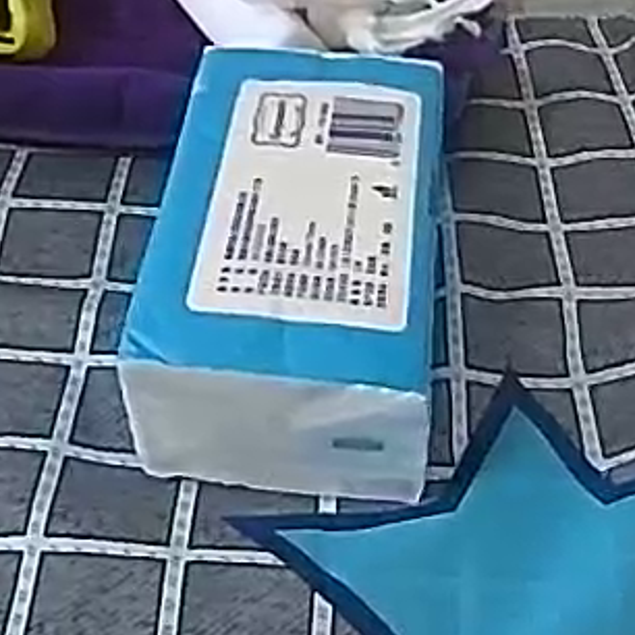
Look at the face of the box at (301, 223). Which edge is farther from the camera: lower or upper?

Upper.

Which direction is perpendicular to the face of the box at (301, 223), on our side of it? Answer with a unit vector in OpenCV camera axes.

[0.03, -0.68, -0.73]

